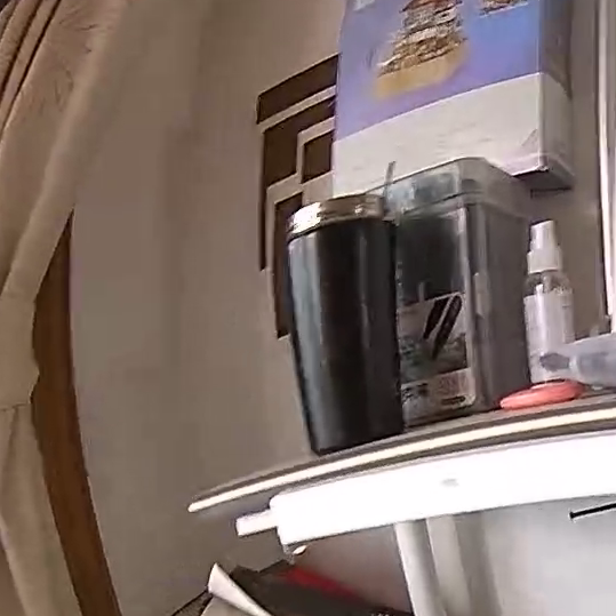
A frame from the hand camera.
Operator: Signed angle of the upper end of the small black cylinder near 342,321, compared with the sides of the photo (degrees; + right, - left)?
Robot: -4
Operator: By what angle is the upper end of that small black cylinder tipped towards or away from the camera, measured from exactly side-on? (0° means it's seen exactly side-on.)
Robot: away by 6 deg
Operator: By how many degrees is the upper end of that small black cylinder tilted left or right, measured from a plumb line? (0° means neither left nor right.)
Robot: right by 1 deg
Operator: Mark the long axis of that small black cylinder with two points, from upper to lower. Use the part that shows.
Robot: 337,198 and 356,445
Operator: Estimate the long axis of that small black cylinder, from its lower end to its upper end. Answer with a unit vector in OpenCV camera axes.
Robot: x=-0.16, y=-0.98, z=0.13
